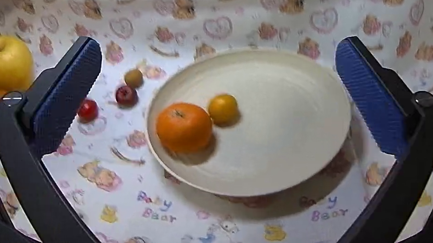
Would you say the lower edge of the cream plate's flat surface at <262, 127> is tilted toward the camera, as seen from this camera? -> yes
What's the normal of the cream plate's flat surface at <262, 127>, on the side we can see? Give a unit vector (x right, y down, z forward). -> [-0.15, -0.61, -0.78]
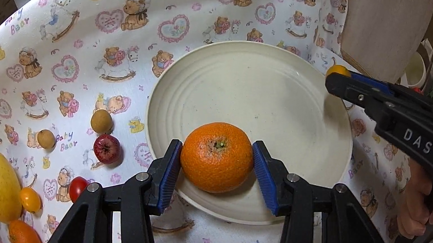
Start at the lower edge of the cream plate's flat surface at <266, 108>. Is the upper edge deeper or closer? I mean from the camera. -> deeper
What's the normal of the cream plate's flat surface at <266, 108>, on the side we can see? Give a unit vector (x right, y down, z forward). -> [0.01, -0.46, -0.89]
